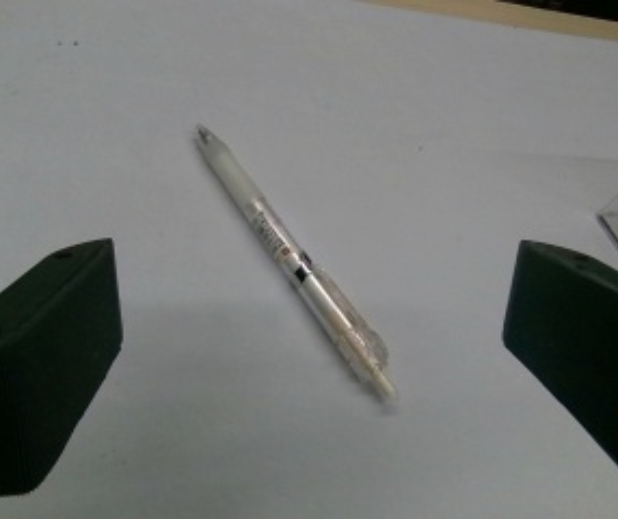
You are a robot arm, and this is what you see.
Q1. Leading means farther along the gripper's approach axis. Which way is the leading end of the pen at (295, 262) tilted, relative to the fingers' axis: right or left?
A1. left

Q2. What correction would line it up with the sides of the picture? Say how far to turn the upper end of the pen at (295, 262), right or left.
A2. turn it 37 degrees right

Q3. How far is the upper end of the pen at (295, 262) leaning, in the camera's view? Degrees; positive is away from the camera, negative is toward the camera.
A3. 25

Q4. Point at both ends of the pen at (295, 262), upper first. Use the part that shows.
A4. (194, 130) and (398, 396)

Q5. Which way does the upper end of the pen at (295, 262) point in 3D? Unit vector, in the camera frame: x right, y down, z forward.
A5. [-0.57, -0.73, 0.36]

